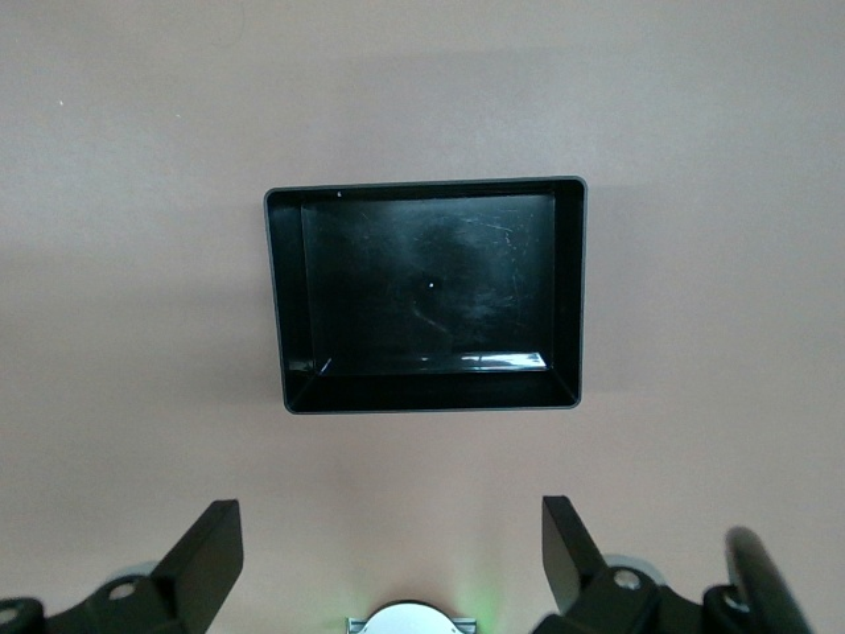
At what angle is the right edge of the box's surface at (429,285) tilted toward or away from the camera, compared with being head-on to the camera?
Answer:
Toward the camera by 2°
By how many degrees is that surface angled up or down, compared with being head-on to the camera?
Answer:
Down by 10°
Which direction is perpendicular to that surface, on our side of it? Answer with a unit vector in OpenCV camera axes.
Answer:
x=-0.06, y=0.23, z=-0.97
